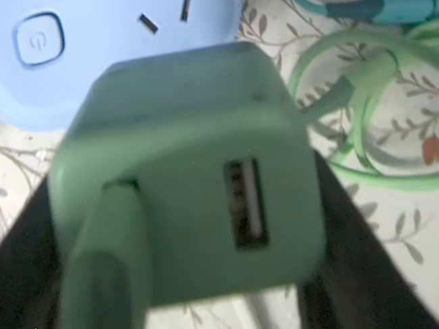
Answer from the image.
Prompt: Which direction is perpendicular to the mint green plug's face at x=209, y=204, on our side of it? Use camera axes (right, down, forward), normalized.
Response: (0.09, 0.46, -0.89)

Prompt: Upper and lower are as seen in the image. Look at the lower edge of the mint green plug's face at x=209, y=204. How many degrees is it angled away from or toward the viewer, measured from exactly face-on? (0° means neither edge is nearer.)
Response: 31 degrees away from the viewer

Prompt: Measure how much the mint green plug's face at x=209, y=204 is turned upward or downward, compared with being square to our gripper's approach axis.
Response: 27 degrees upward

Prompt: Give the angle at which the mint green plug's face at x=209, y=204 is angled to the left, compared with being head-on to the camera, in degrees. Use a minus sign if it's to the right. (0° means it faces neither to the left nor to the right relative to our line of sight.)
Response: -5

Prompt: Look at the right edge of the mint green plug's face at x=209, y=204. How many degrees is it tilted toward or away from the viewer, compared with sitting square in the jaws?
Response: 2 degrees away from the viewer

